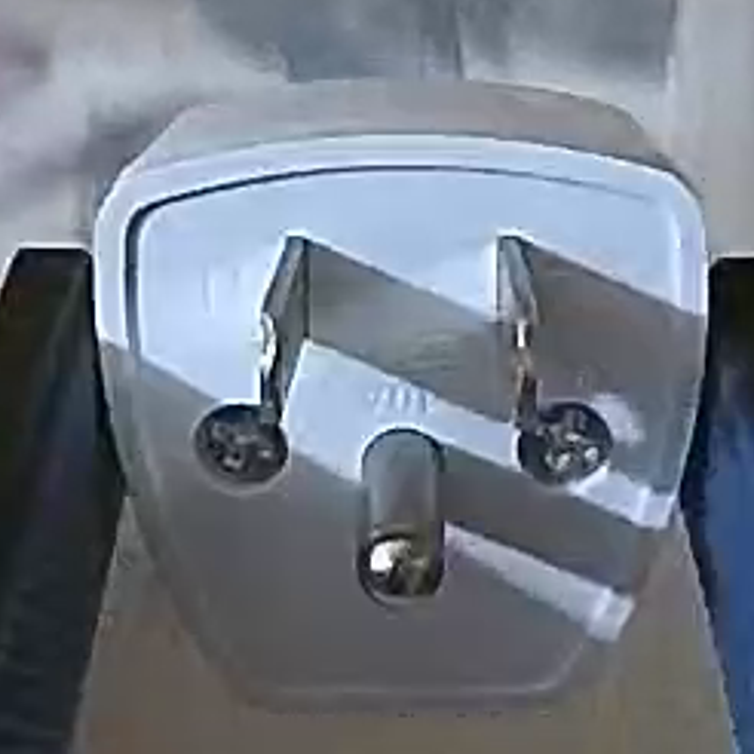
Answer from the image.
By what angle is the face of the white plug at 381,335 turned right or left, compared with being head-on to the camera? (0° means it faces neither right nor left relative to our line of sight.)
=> 6° left
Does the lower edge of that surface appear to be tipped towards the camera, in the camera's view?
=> No
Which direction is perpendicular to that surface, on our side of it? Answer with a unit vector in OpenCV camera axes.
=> x=-0.11, y=0.26, z=-0.96
